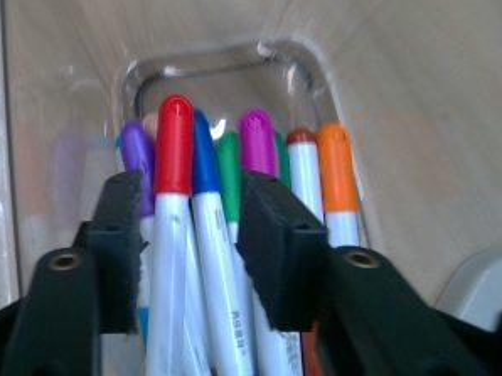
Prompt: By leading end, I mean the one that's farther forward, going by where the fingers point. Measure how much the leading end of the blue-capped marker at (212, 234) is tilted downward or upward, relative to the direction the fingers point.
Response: 57° up

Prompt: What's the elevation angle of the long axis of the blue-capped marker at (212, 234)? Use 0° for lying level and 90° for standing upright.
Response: 4°

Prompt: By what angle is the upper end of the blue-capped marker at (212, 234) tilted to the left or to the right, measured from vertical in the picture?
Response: 8° left

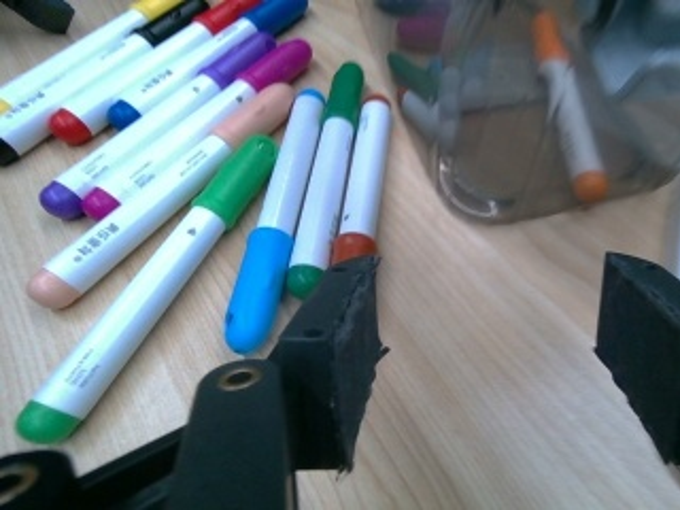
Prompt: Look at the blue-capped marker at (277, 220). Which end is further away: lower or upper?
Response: Upper

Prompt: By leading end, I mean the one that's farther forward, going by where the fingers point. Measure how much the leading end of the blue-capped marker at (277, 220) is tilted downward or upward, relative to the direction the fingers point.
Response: 39° up

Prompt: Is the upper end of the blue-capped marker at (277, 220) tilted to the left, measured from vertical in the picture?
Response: No

